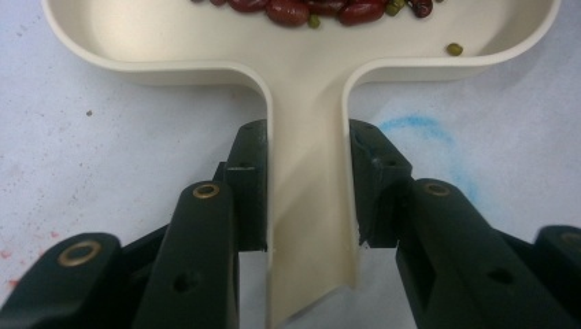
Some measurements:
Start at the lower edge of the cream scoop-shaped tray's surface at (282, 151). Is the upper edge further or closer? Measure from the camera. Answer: further
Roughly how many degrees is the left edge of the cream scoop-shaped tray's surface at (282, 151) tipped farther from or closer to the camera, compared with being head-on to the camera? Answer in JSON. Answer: {"direction": "farther", "degrees": 2}
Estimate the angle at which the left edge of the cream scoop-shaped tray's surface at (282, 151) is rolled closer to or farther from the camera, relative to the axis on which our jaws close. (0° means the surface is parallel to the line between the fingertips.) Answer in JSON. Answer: {"direction": "none", "degrees": 0}
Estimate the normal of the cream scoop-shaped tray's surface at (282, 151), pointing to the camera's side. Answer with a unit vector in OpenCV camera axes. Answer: (0.00, -0.21, -0.98)
